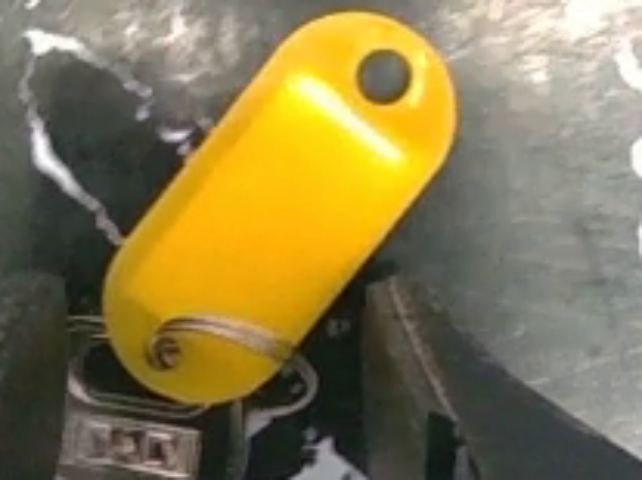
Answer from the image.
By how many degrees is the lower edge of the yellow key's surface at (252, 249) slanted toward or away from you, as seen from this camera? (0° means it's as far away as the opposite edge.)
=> 24° away
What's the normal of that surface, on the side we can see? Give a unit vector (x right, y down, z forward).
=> x=-0.02, y=0.39, z=-0.92
